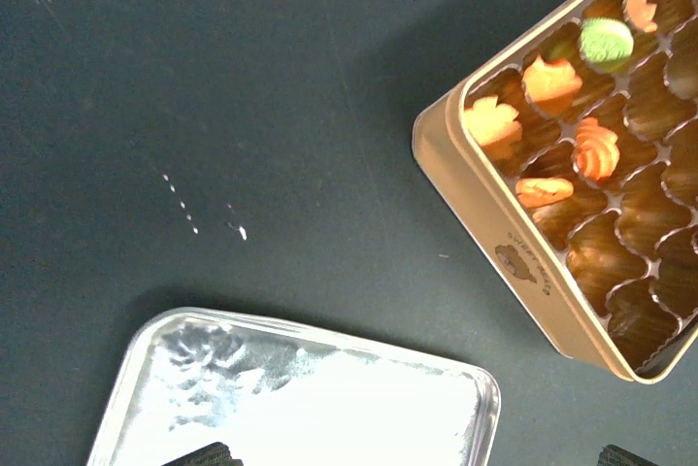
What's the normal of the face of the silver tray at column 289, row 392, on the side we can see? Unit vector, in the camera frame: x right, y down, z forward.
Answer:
[0.21, 0.03, -0.98]
